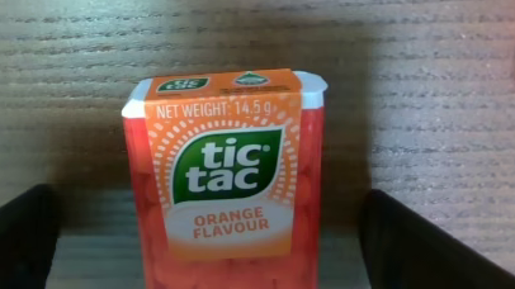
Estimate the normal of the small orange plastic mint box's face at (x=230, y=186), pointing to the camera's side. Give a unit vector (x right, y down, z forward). [0.10, 0.41, -0.91]
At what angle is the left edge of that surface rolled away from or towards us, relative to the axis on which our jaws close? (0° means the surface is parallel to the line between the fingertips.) 2° towards us
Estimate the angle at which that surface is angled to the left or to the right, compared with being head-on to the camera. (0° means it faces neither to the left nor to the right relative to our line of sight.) 3° to the right
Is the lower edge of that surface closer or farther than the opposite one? farther
